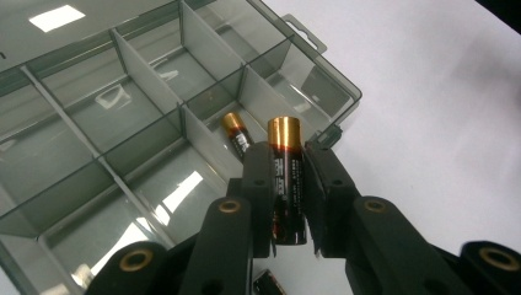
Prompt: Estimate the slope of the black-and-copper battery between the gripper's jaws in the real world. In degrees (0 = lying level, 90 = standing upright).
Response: 16 degrees

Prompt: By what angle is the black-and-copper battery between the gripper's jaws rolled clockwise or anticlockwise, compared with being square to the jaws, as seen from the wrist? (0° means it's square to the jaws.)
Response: 3 degrees anticlockwise

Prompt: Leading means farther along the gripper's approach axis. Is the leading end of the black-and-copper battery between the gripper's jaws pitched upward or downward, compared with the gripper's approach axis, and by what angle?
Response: 66 degrees up

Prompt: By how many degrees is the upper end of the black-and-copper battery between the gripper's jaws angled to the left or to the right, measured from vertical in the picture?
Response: 4 degrees left

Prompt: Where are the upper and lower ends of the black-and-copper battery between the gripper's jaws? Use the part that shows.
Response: (284, 116) and (292, 244)

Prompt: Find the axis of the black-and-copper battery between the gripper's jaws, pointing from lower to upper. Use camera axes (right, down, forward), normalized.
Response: x=-0.05, y=-0.99, z=0.11

